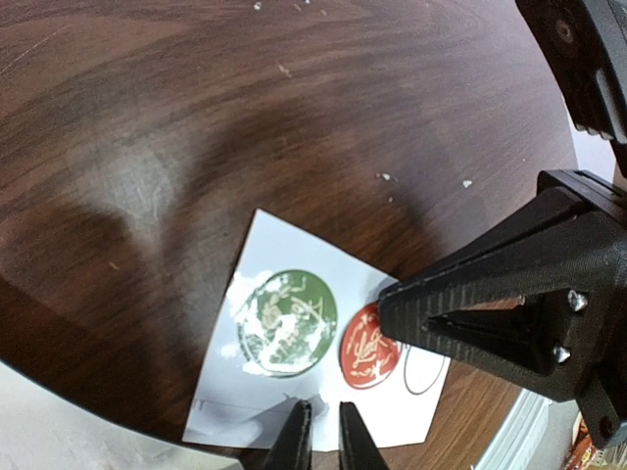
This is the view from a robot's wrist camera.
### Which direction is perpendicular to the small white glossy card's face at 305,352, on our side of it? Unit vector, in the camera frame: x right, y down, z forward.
(0.56, -0.03, -0.83)

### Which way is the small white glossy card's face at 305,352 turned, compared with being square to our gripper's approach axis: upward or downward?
up

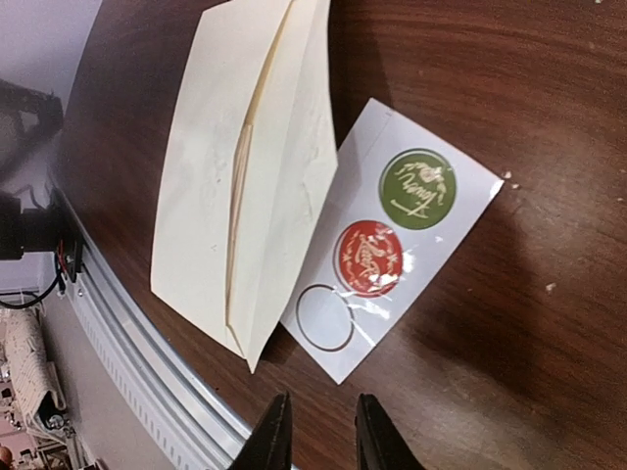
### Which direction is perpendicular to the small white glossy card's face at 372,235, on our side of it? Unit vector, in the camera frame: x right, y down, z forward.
(-0.55, 0.01, -0.83)

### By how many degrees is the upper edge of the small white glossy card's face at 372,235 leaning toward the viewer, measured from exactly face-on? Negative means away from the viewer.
0

